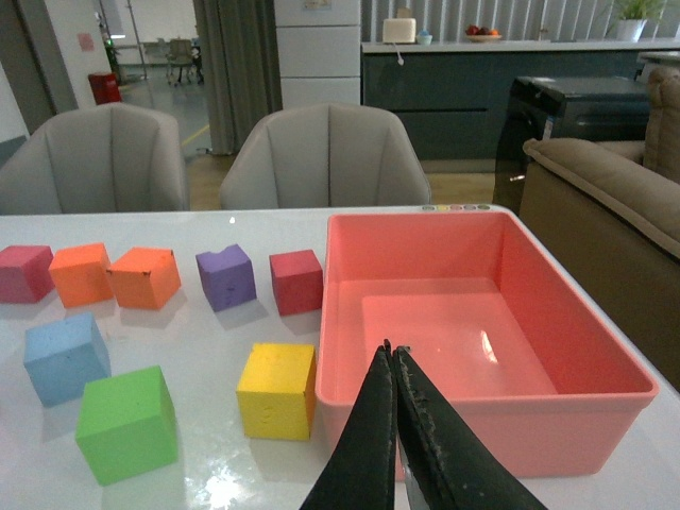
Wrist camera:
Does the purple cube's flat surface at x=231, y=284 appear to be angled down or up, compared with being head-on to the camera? Down.
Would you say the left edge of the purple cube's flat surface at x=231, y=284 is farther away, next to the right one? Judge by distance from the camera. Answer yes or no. No.
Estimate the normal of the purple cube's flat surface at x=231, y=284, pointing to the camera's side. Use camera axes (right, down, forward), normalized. [0.49, 0.45, -0.75]
